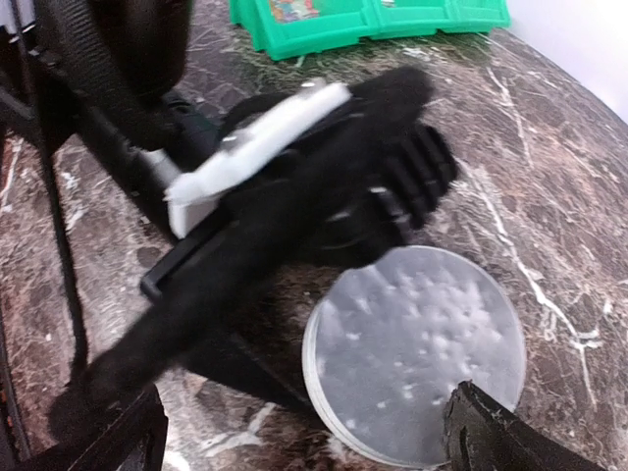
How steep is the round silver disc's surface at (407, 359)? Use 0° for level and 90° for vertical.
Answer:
2 degrees
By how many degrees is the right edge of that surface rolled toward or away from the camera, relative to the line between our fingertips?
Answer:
0 degrees
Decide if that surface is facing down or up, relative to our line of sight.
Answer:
up
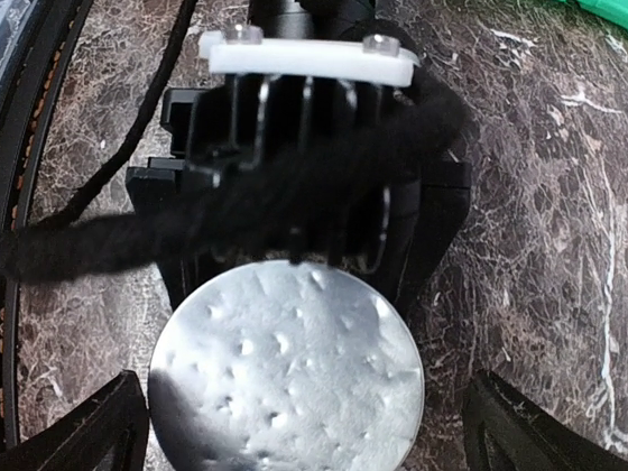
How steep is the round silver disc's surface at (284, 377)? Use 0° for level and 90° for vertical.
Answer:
5 degrees
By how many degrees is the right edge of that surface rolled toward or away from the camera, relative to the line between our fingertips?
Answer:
5 degrees away
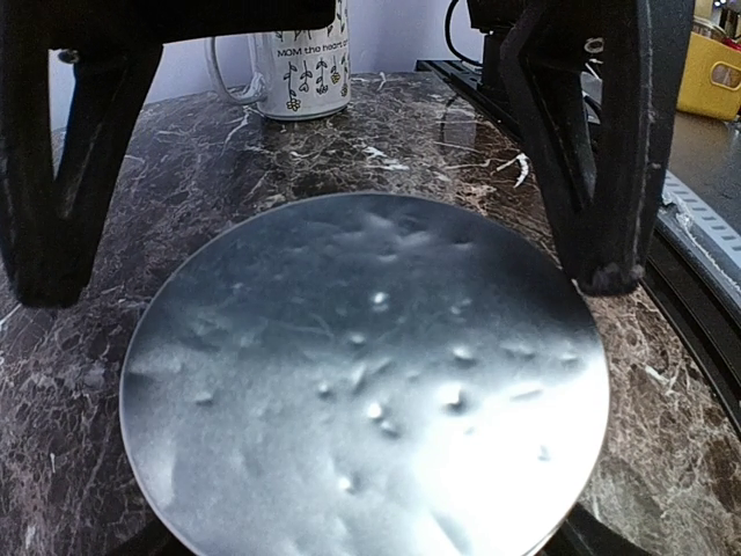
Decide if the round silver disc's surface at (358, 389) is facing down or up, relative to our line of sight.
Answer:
up
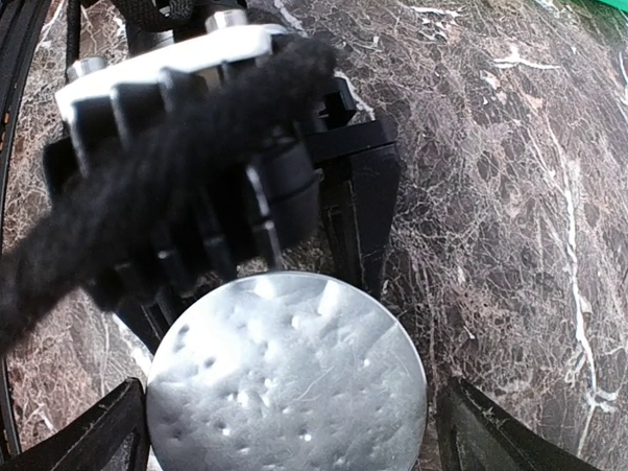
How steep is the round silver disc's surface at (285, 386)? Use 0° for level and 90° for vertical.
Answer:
4 degrees
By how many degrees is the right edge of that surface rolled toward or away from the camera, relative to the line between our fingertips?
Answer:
2 degrees away
